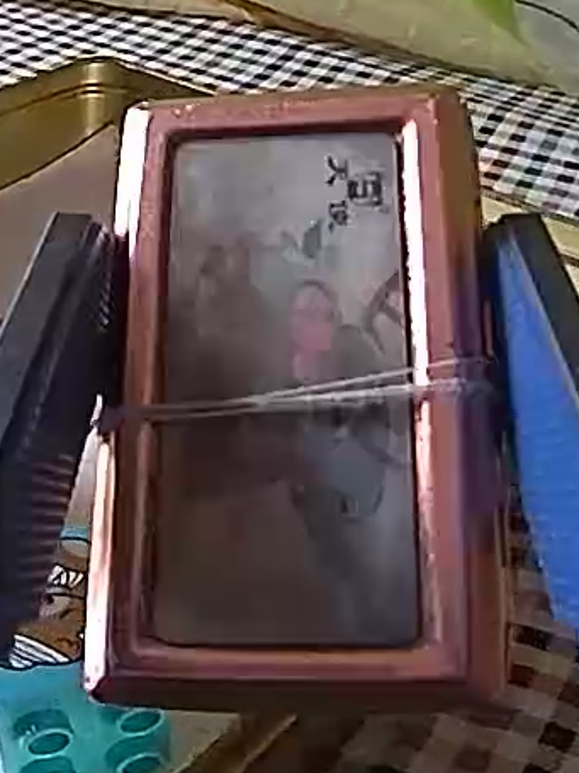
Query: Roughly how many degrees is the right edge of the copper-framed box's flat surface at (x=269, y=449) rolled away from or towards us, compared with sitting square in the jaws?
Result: towards by 10 degrees
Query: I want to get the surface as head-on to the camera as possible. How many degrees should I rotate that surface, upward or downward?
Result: turn it down by 10 degrees
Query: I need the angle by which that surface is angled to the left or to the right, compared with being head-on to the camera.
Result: left by 11 degrees
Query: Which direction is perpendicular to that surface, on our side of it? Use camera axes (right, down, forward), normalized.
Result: (-0.16, -0.23, -0.96)
